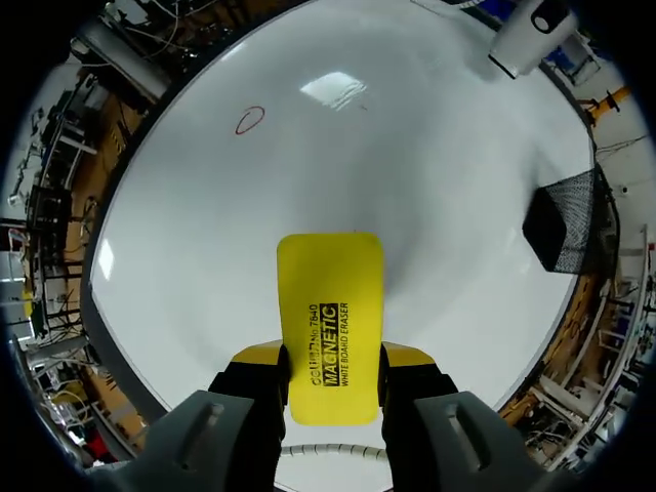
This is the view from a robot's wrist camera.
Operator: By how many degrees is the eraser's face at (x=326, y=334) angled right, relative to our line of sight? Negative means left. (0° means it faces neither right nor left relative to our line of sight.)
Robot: -3
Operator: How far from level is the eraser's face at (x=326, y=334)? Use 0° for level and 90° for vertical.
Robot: 4°
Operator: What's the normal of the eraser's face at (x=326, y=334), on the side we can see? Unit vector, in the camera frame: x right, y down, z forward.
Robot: x=-0.04, y=-0.08, z=-1.00
